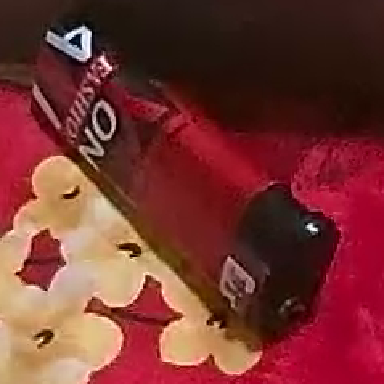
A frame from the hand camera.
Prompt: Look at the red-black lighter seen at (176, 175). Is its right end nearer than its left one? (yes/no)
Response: yes

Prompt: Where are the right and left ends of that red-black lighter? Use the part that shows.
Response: (315, 308) and (40, 40)

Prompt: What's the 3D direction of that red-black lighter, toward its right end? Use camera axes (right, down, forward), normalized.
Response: x=0.59, y=0.57, z=-0.58

